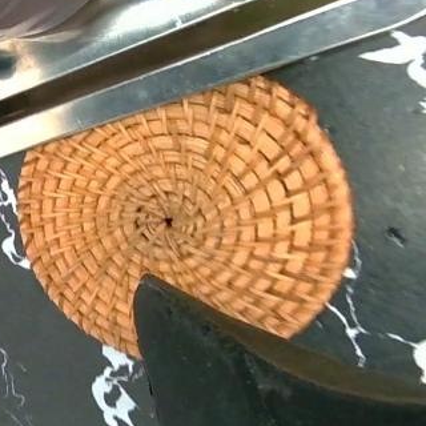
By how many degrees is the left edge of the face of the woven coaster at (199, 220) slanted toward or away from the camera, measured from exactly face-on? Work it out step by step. Normal (right, down, forward): (-0.09, 0.27, -0.96)
Result: 7 degrees away
